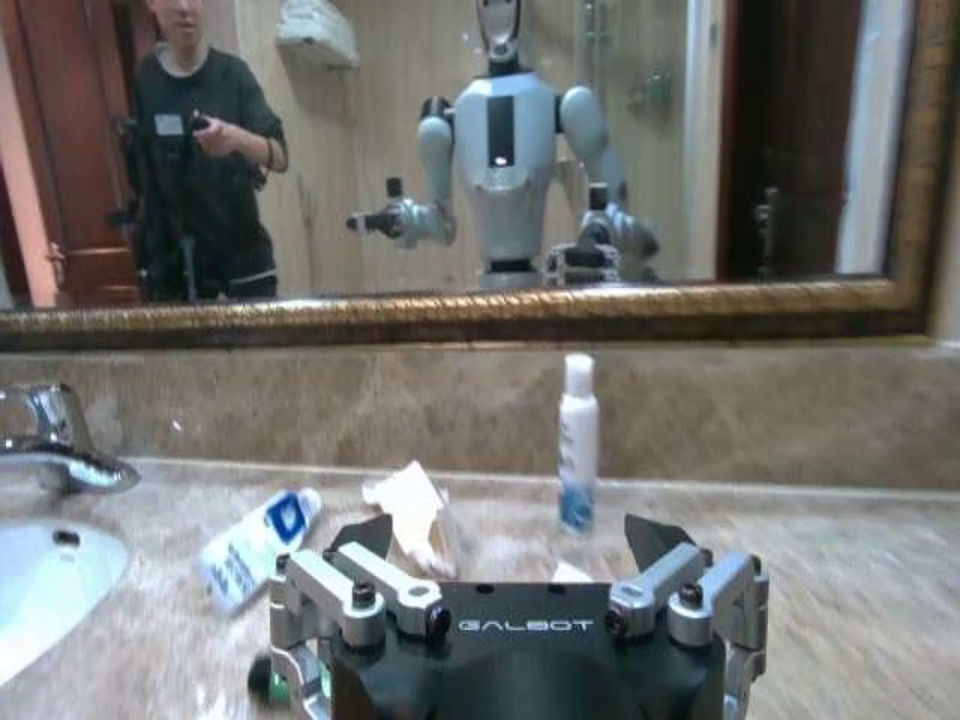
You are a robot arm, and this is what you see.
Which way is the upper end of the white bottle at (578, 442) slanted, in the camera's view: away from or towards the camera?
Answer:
Towards
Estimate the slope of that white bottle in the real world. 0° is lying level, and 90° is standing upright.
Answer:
1 degree
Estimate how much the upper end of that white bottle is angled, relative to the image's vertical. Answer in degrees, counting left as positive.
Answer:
0
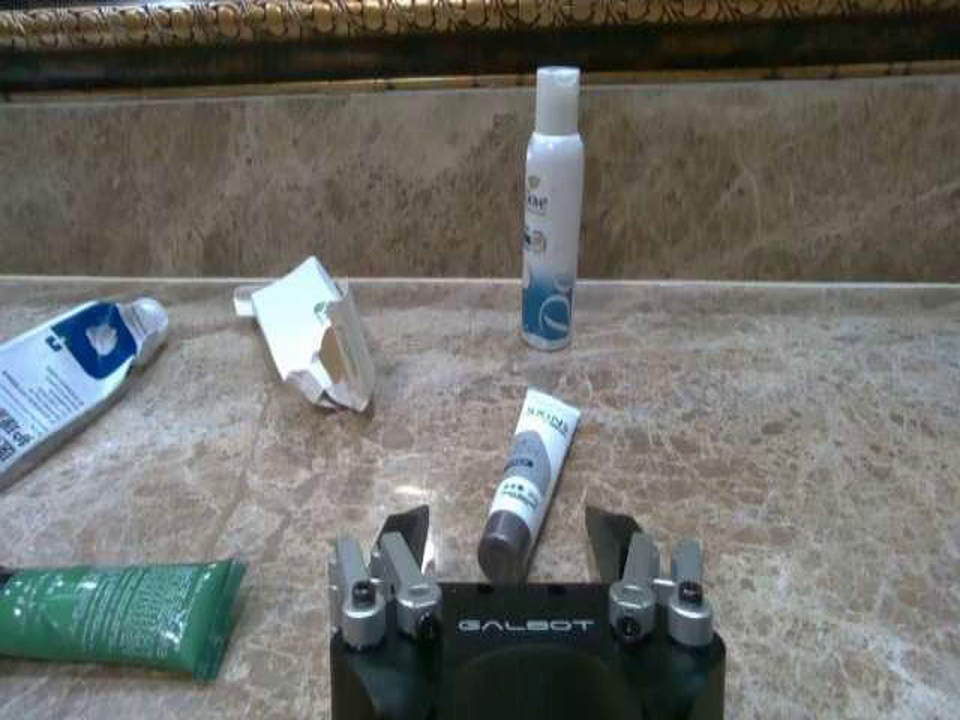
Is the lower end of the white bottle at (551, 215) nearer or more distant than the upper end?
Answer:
More distant
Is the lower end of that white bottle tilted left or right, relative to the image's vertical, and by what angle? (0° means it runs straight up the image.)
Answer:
2 degrees left
